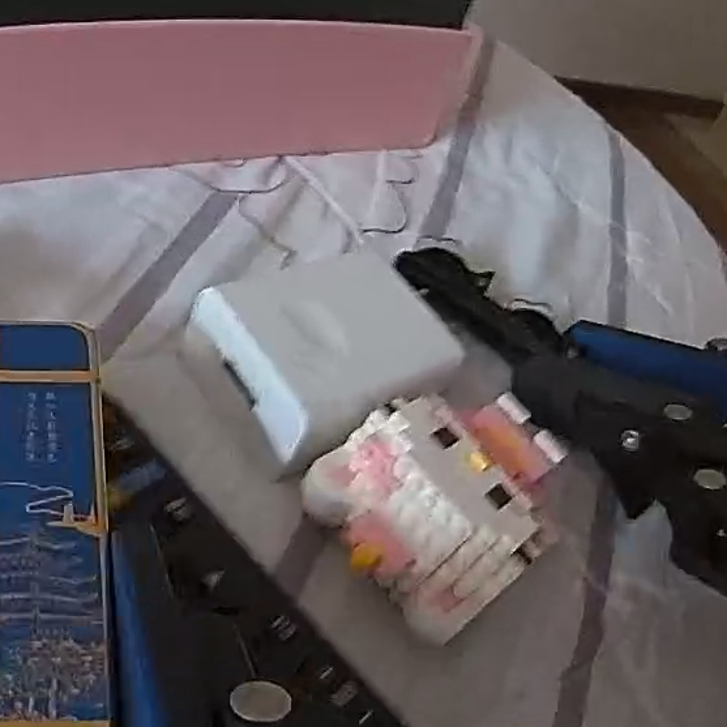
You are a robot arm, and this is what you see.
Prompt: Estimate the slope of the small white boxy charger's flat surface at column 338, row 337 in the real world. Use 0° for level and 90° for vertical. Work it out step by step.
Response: Normal (right, down, forward): (0.38, -0.64, -0.67)
Up: (0.37, -0.66, -0.66)
Result: 1°

